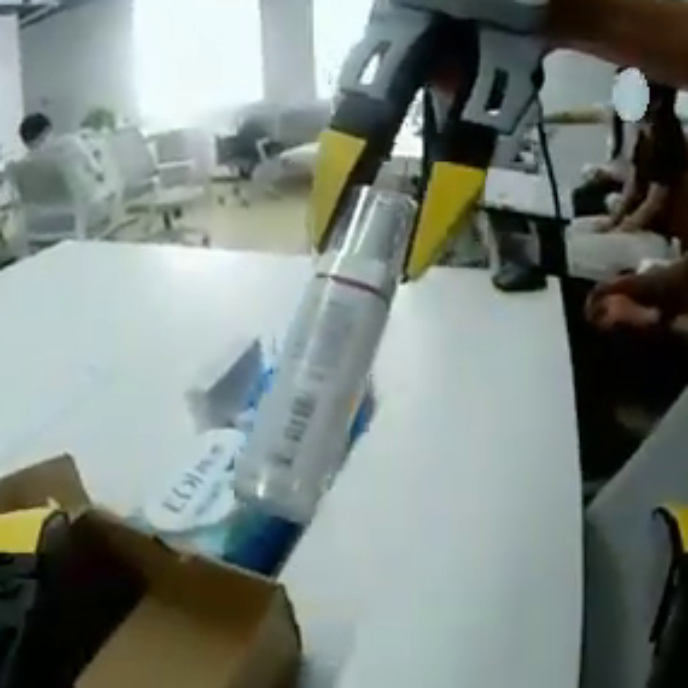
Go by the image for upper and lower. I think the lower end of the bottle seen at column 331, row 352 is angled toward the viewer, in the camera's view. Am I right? Yep.
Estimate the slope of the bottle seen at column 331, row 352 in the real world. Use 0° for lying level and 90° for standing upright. 42°.
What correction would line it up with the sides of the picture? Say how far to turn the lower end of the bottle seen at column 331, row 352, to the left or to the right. Turn it to the right by 19°.
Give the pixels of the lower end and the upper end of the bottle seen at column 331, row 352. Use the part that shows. column 276, row 516 and column 386, row 188
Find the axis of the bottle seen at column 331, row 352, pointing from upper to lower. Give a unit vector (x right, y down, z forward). (-0.30, 0.92, -0.24)
